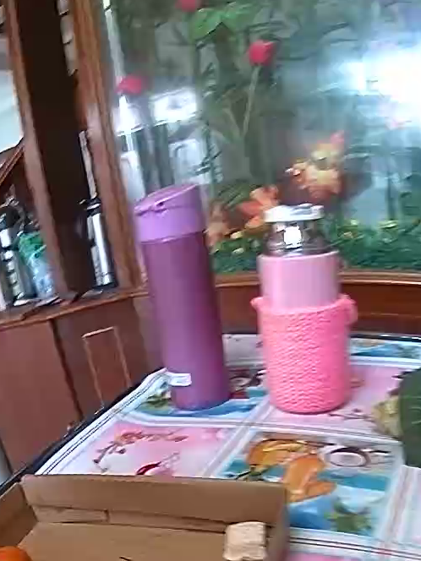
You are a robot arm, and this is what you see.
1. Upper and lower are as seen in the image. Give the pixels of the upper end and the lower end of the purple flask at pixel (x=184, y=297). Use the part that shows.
(x=165, y=188) and (x=203, y=408)
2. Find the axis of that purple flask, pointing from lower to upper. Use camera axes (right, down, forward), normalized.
[-0.15, -0.98, -0.13]
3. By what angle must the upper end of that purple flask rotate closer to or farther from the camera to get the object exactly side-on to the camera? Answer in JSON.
{"turn": "farther", "degrees": 9}
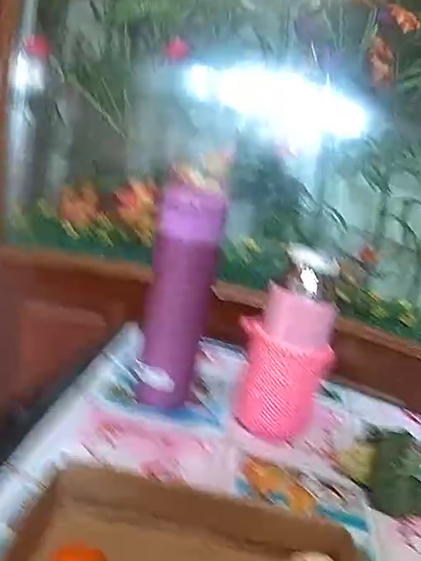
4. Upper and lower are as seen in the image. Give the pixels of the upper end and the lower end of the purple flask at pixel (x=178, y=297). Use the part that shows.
(x=194, y=186) and (x=159, y=408)
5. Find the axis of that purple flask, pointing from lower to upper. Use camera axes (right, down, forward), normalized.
[0.19, -0.97, -0.15]
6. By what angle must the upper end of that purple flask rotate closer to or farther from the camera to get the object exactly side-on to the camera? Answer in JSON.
{"turn": "farther", "degrees": 12}
